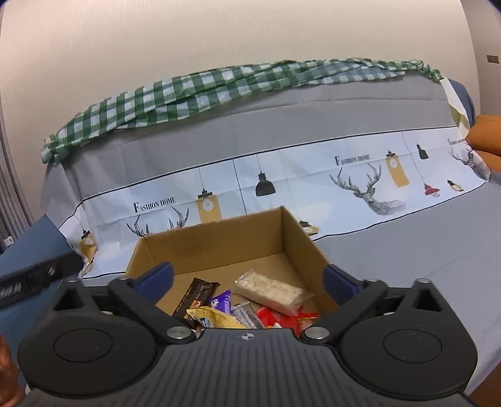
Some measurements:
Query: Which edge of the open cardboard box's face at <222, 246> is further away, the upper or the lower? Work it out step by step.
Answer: Normal (right, down, forward): x=0.17, y=0.40, z=-0.90
Result: the lower edge
